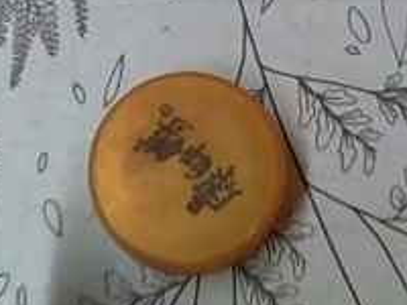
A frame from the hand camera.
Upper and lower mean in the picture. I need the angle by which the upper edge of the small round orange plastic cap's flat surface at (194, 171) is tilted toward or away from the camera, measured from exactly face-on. Away by 6 deg
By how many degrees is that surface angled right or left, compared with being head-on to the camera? Left by 2 deg
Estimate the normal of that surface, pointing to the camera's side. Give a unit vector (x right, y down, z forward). (-0.03, -0.13, -0.99)
